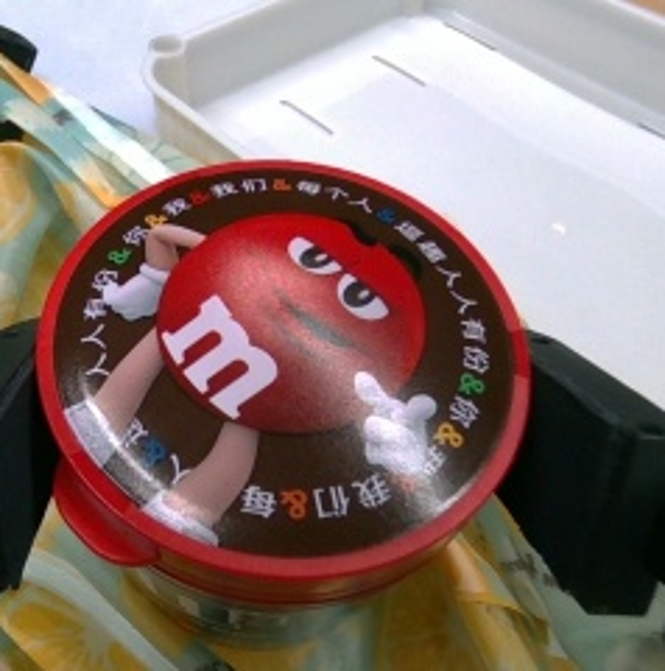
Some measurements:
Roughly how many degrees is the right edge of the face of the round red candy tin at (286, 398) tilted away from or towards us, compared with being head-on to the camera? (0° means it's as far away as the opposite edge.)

away by 7°

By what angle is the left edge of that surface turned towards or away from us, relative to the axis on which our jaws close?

0°

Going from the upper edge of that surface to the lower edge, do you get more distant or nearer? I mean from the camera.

nearer

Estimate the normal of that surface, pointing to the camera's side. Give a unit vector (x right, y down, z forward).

(0.17, -0.51, -0.85)

